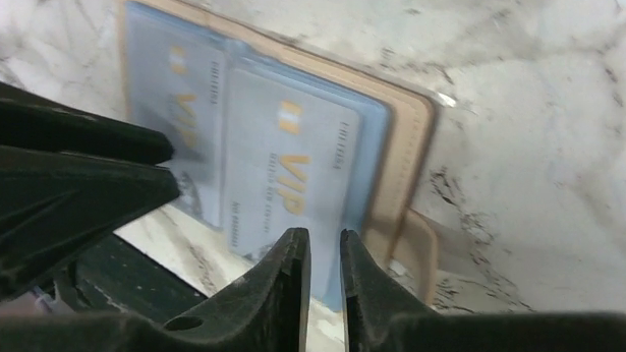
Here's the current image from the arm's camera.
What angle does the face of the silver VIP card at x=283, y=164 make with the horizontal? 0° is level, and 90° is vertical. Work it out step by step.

Normal (right, down, forward): (-0.60, 0.33, -0.72)
Up: (-0.61, 0.34, -0.72)
Result: 0°

